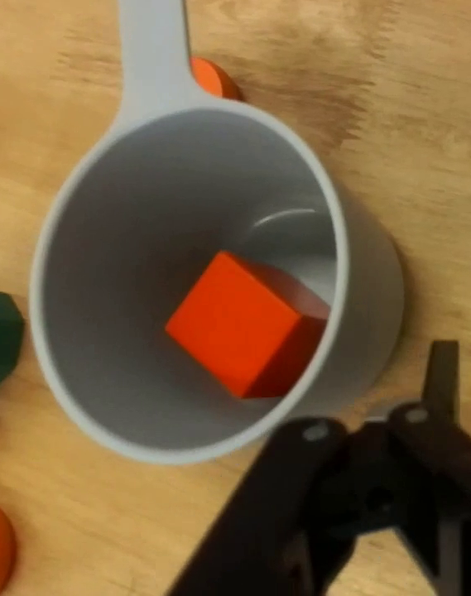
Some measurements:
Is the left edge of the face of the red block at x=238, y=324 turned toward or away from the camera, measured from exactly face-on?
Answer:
Away.
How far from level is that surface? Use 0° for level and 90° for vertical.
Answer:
6 deg.
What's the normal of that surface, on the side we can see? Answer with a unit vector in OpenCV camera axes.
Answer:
(-0.65, -0.11, -0.75)
